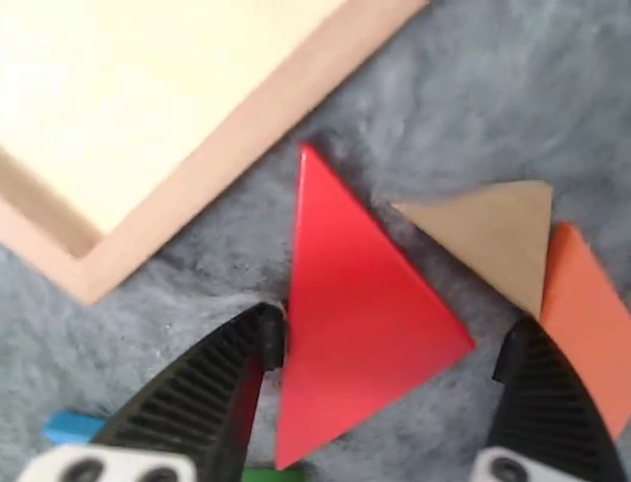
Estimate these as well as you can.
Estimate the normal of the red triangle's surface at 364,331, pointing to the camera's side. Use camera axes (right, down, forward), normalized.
x=-0.05, y=0.39, z=-0.92
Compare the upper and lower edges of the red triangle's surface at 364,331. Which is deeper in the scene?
lower
